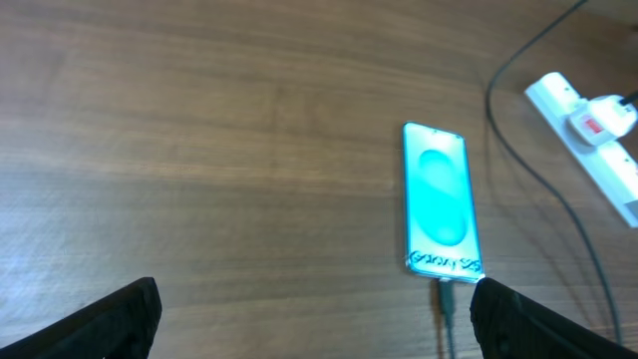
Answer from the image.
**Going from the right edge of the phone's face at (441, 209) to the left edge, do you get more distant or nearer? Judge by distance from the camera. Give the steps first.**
Normal (right, down, forward): [0.26, -0.42, -0.87]
Result: nearer

